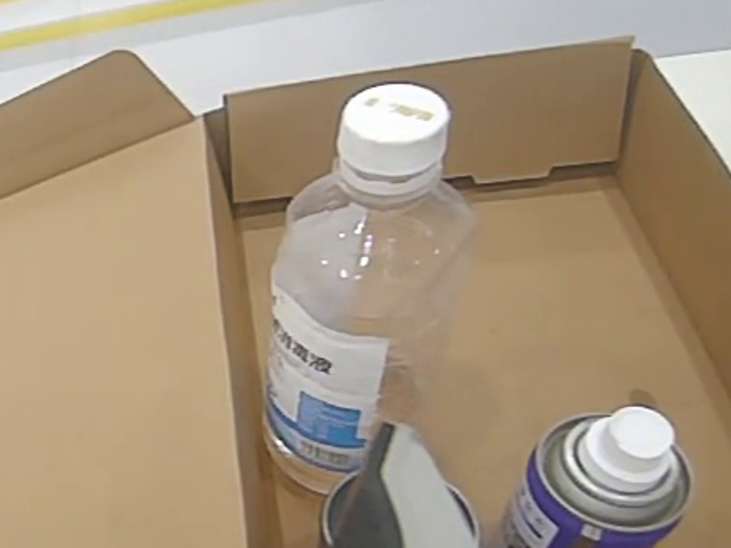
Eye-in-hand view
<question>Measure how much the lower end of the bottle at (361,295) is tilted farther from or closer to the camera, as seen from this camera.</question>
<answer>Farther by 39 deg</answer>
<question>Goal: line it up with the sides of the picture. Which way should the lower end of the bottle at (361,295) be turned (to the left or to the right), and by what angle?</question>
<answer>Turn it right by 15 deg</answer>
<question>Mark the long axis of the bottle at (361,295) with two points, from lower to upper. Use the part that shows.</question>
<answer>(308,489) and (415,85)</answer>
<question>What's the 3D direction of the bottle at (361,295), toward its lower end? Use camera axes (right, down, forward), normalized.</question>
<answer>(-0.18, 0.80, 0.58)</answer>
